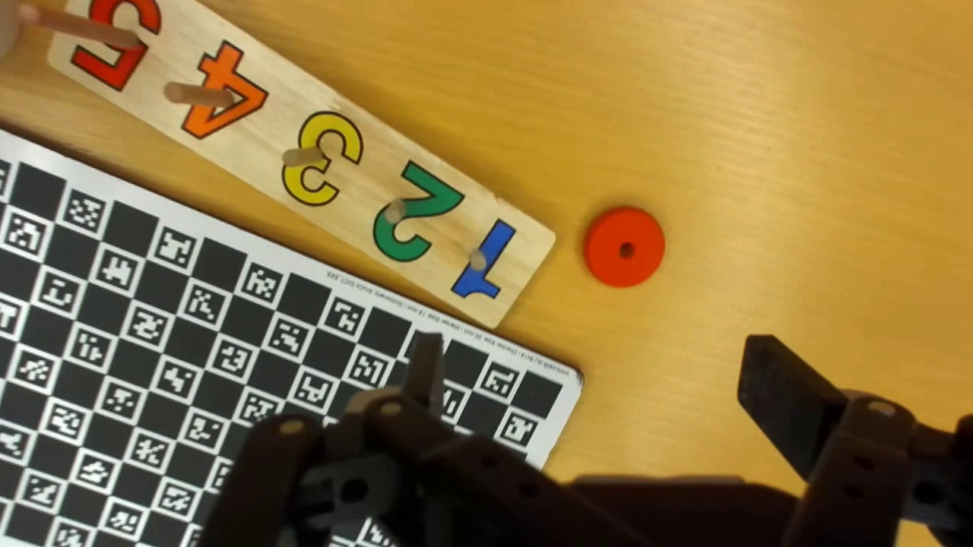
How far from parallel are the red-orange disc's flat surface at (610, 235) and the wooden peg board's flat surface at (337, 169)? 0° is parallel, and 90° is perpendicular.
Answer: 2°
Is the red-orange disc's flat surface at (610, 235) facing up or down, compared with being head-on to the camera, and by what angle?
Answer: 11° down
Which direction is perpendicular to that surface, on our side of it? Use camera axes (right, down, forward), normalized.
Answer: (0.00, 0.26, -0.97)
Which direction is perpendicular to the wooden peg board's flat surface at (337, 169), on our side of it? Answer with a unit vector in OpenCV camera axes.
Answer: (0.01, 0.28, -0.96)
